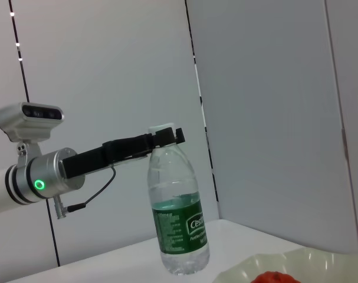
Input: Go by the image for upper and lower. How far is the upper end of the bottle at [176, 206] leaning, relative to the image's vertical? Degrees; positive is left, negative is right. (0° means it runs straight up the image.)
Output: 12
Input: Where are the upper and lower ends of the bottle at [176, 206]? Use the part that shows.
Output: [163, 145] and [190, 273]
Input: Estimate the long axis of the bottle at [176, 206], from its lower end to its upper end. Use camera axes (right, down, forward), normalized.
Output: x=-0.21, y=-0.98, z=0.03
